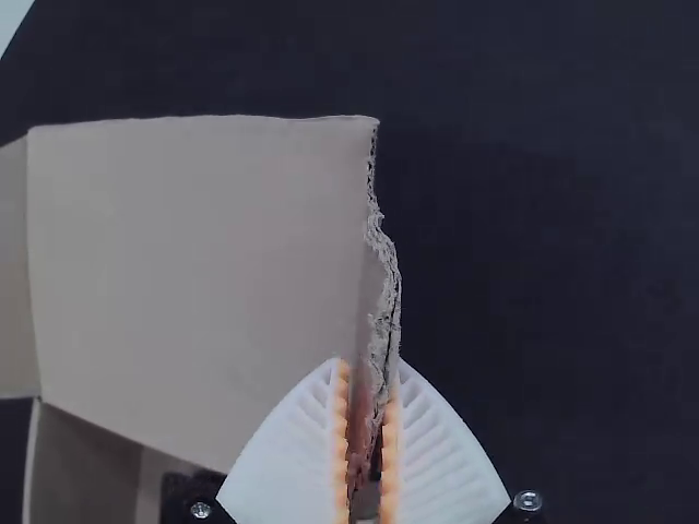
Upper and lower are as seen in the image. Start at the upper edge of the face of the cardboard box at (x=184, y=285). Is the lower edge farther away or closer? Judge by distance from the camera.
farther away
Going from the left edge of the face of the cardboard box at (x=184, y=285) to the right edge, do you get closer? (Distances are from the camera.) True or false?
true
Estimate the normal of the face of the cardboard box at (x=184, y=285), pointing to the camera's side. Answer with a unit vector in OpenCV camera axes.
x=-0.39, y=0.11, z=-0.92
